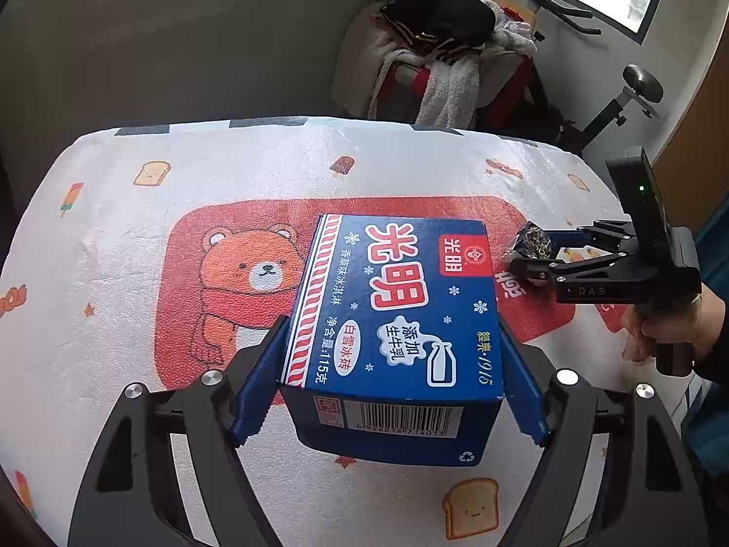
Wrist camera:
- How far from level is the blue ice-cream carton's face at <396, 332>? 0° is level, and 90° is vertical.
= 14°
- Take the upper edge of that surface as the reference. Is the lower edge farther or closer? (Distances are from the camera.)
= closer
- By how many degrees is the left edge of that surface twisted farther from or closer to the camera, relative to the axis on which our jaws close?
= farther from the camera by 2°
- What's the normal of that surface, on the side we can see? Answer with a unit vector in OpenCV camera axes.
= x=-0.07, y=-0.63, z=-0.78
